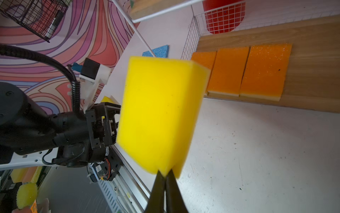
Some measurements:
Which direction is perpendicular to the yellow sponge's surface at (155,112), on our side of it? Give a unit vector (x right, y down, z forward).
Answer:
x=-0.50, y=0.03, z=-0.87
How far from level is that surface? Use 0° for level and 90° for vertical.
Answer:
20°
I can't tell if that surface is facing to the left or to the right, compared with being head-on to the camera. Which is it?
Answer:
left
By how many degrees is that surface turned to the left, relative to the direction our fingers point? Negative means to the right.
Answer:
36
